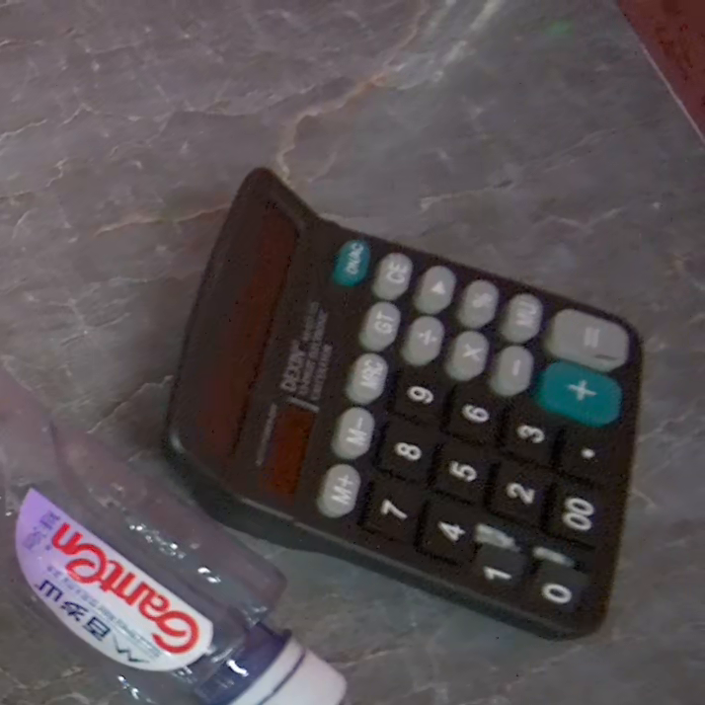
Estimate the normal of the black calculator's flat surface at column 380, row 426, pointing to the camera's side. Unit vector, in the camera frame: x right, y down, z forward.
(0.55, -0.49, -0.67)
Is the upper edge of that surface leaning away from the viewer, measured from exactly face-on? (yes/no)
Yes.
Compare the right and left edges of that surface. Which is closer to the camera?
The left edge.
